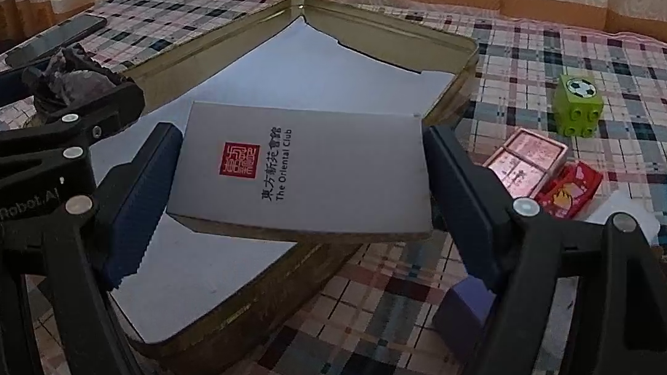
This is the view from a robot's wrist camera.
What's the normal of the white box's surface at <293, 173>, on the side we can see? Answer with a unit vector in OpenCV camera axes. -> [0.03, -0.33, -0.94]
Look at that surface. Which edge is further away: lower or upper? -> Upper.
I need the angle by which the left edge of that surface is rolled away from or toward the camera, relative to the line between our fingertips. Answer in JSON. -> {"direction": "away", "degrees": 3}
